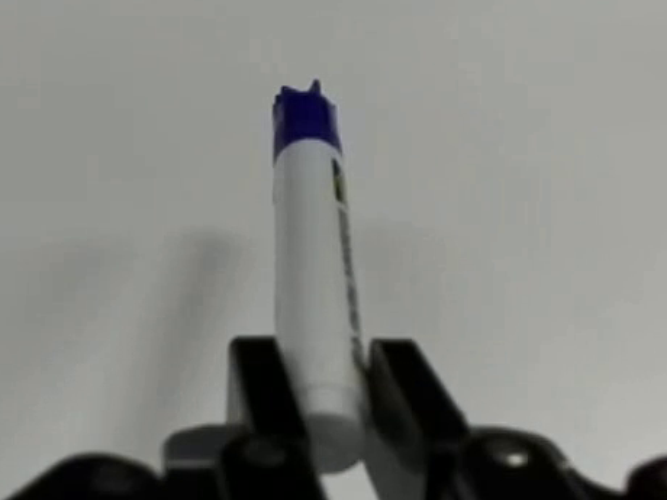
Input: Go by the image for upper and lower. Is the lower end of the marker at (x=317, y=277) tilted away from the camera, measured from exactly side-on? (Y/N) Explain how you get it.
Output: Ends: lower (x=334, y=471); upper (x=300, y=83)
Axis, upper to lower (right, down, forward): x=0.07, y=0.59, z=-0.81
Result: N
